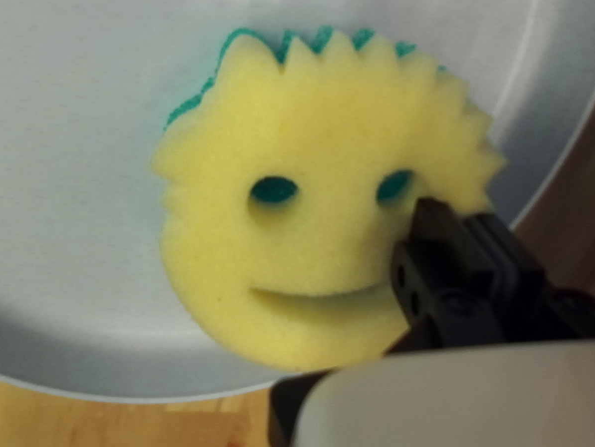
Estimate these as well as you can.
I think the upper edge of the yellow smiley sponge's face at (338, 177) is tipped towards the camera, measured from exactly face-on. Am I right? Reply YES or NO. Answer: YES
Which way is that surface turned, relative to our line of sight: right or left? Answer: right
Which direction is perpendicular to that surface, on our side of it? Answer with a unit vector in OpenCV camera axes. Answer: x=0.23, y=0.40, z=-0.89
